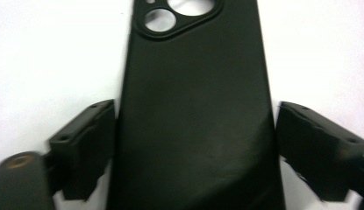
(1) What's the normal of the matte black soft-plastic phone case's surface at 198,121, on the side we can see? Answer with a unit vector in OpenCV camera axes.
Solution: x=0.01, y=-0.27, z=-0.96
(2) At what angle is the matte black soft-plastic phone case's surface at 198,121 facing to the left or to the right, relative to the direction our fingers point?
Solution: Left by 1°
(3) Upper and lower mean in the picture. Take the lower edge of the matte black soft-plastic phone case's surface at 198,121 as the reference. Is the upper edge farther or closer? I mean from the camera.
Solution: Farther
